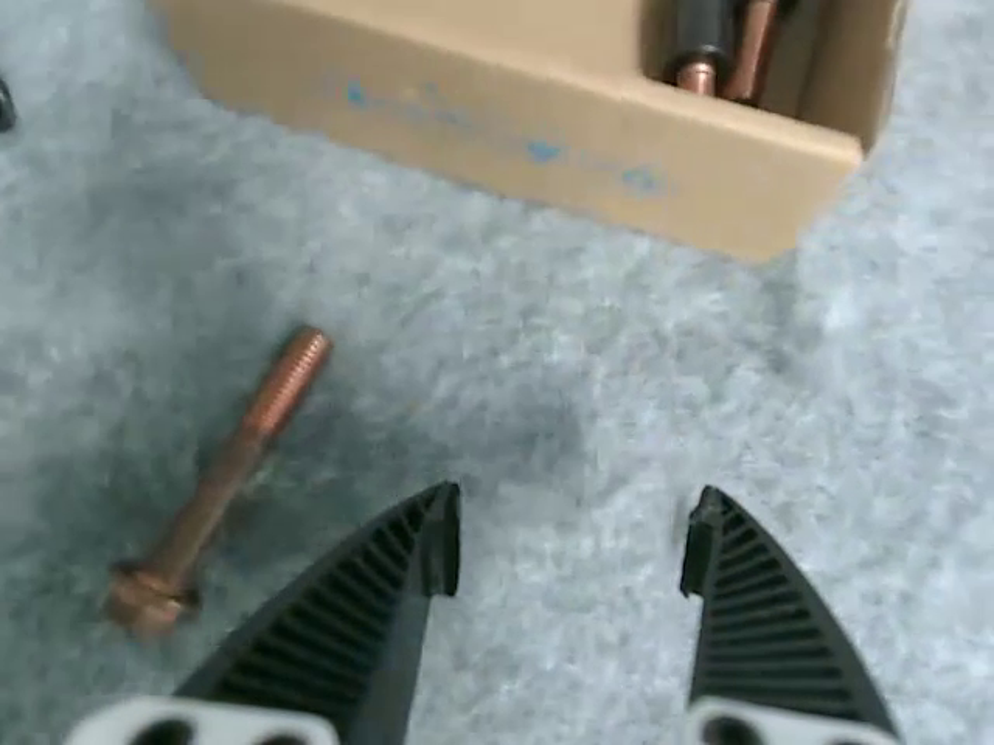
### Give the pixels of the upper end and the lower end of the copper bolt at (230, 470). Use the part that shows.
(317, 330) and (131, 630)

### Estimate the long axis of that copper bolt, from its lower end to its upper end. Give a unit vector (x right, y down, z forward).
x=0.45, y=-0.85, z=0.26

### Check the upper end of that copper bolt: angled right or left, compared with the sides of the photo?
Right

